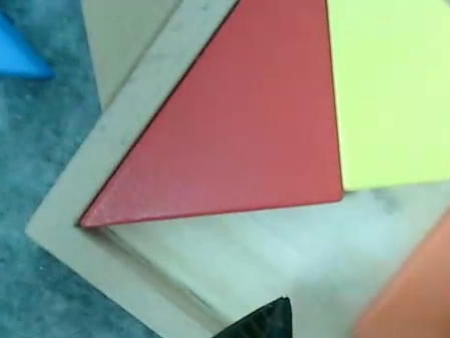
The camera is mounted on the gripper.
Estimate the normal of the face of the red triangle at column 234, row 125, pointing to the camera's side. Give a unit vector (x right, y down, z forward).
[-0.23, 0.00, -0.97]
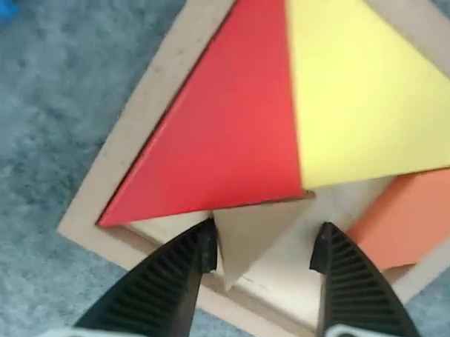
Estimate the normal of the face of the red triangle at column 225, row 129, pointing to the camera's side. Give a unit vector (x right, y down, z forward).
[0.01, 0.39, -0.92]
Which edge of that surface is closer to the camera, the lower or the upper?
the upper edge
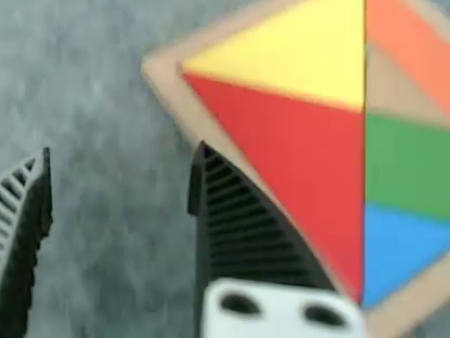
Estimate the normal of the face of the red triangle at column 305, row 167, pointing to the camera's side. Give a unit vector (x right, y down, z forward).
[0.25, -0.21, -0.95]
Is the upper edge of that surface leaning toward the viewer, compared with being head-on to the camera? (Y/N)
N
